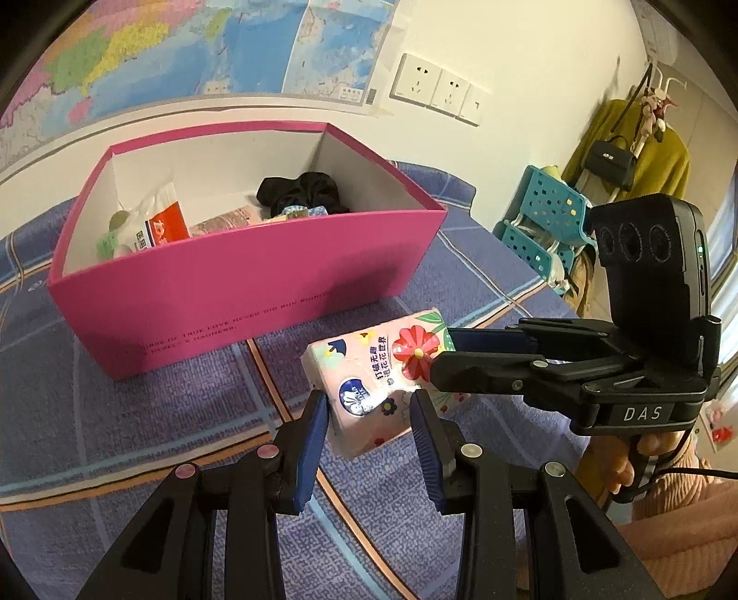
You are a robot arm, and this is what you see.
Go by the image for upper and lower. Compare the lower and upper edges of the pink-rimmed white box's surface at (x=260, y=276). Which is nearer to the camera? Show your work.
Normal (right, down, forward): x=0.52, y=0.72, z=-0.46
Result: The upper edge.
